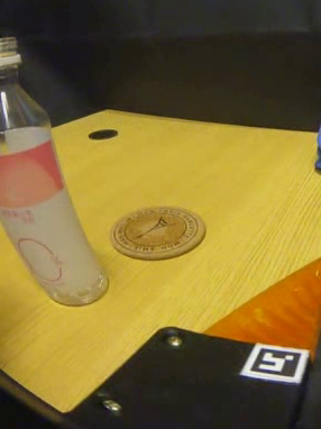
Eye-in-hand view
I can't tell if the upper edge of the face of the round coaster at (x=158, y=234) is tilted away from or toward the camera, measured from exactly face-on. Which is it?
Away.
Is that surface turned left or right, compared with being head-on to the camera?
Left.
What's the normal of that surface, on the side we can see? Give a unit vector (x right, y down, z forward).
[-0.24, -0.81, -0.54]
